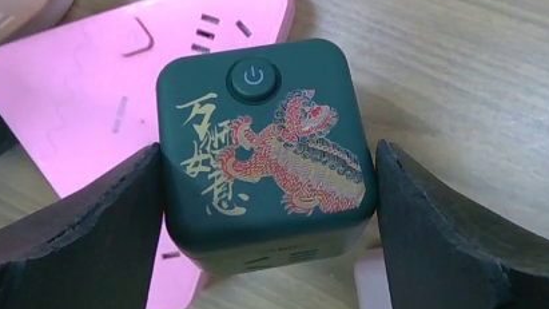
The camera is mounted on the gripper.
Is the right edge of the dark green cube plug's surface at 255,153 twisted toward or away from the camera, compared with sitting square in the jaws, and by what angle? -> 3 degrees away
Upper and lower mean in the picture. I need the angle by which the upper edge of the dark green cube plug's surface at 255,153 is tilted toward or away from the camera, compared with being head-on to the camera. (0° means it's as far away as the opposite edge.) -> 19 degrees away
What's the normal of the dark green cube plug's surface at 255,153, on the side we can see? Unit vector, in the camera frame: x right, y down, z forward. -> (0.02, -0.32, -0.95)
